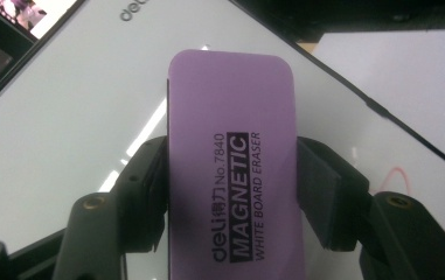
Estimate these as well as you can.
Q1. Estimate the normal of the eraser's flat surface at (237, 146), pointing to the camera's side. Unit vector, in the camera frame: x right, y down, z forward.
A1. (0.17, -0.11, -0.98)

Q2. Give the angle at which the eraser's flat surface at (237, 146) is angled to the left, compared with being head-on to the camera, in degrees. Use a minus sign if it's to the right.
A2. -13

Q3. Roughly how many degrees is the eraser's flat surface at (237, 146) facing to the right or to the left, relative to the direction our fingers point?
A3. 7 degrees to the right

